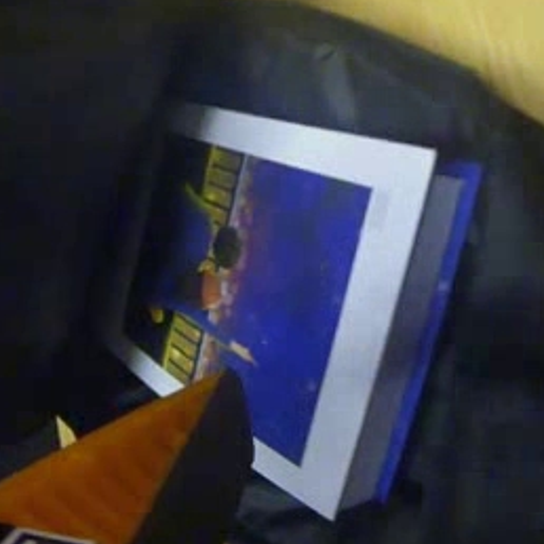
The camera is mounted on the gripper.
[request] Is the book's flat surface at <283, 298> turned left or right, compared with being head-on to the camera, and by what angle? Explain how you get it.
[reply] Normal (right, down, forward): [-0.73, 0.00, -0.68]
Result: 46 degrees left
